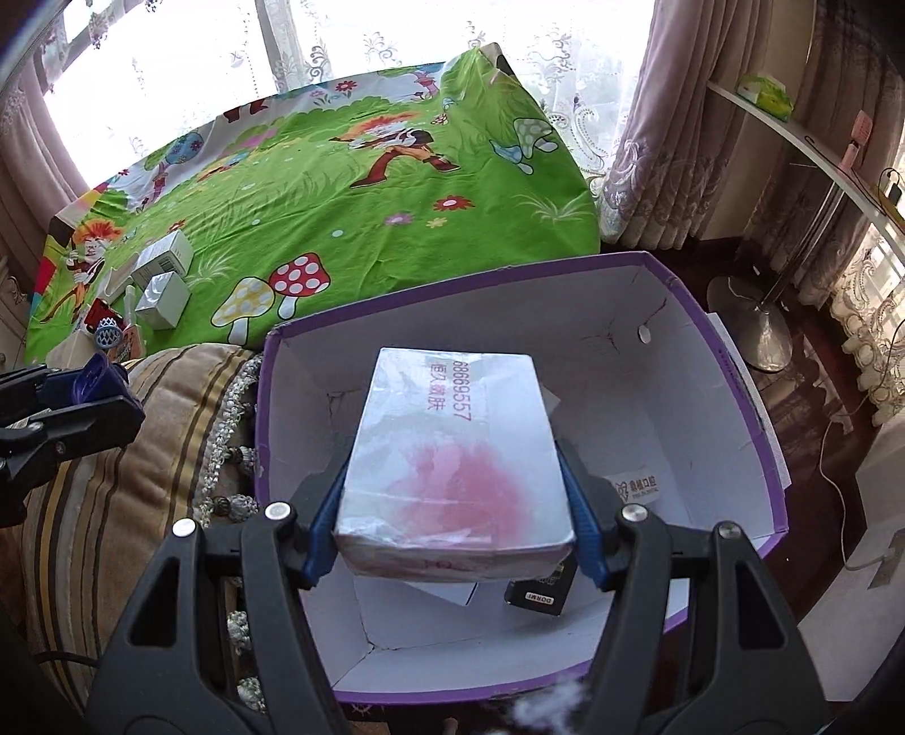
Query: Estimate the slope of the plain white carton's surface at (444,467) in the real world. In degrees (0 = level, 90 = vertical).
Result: 18 degrees
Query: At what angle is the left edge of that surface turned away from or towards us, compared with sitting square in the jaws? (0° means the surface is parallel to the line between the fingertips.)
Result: 4 degrees towards
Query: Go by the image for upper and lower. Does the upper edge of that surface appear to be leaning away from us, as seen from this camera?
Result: yes
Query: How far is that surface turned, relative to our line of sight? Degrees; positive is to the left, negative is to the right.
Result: -2
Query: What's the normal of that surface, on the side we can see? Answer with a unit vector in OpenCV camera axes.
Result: x=0.05, y=-0.74, z=-0.67
